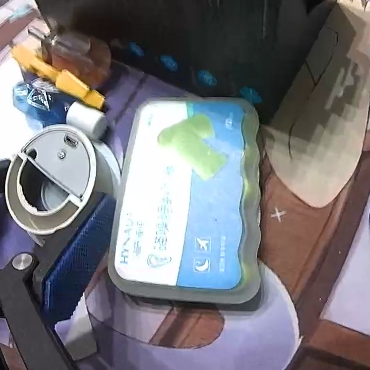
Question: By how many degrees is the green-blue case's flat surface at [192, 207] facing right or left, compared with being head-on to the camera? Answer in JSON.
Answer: {"direction": "left", "degrees": 10}

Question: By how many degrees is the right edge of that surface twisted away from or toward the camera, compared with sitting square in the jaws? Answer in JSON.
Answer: {"direction": "toward", "degrees": 1}

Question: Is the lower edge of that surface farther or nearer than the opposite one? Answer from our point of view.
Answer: Nearer

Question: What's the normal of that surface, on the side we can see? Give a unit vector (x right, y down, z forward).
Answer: x=-0.18, y=-0.37, z=-0.91

